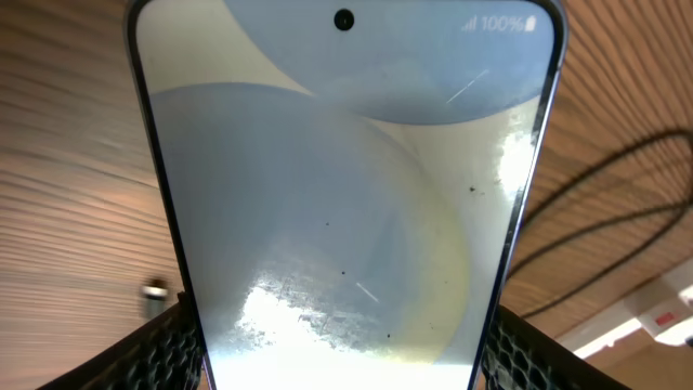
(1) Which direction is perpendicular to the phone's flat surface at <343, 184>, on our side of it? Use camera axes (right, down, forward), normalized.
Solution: (-0.02, 0.43, -0.90)
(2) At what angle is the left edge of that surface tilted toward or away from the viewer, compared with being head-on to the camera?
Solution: away from the viewer by 2 deg
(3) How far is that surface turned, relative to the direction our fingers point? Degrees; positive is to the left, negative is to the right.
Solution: 1
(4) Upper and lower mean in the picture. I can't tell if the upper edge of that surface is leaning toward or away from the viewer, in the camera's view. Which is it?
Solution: toward the viewer
